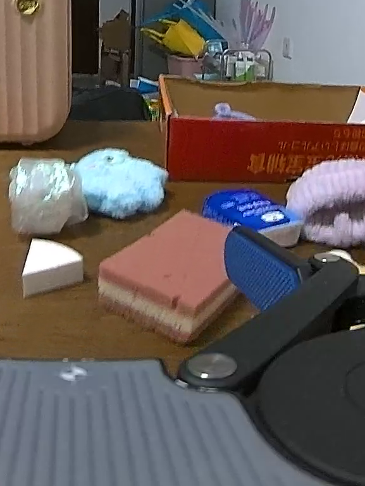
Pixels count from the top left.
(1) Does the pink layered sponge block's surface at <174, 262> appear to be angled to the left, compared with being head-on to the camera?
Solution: No.
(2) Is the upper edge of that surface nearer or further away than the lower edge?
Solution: Further away.
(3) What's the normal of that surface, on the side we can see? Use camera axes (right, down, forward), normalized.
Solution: (0.09, -0.86, -0.51)
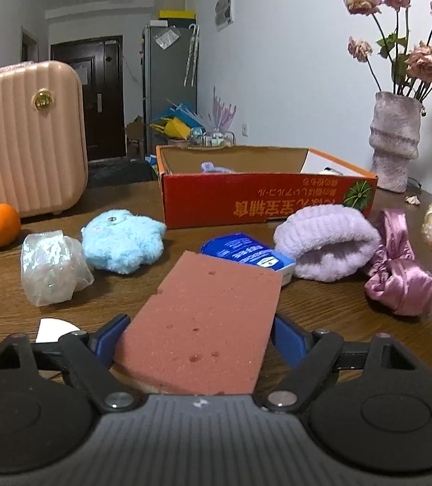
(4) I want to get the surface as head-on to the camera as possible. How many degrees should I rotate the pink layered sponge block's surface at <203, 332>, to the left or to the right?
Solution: 0 degrees.
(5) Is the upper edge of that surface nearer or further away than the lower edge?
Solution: Further away.
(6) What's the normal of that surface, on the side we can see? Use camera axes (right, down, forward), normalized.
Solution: (0.03, -0.85, -0.53)
